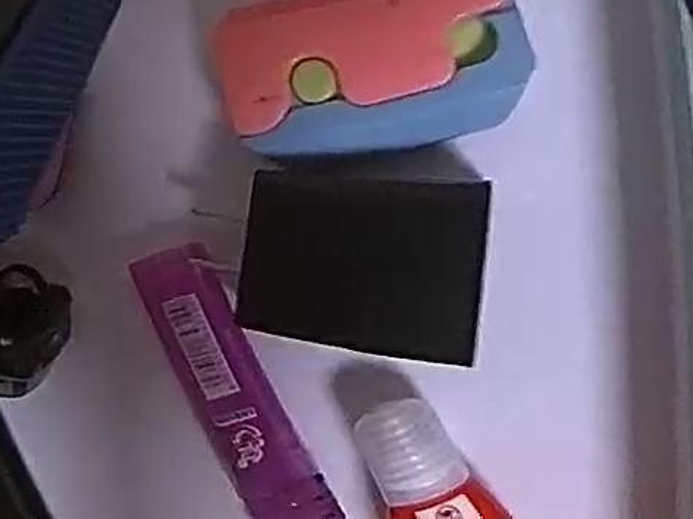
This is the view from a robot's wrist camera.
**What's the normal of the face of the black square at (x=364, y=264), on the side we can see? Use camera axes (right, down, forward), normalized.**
[-0.21, 0.04, -0.98]

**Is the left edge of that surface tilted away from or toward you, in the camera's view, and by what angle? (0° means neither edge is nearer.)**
11 deg away

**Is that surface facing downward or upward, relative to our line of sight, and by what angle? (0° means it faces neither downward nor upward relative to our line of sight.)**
3 deg down

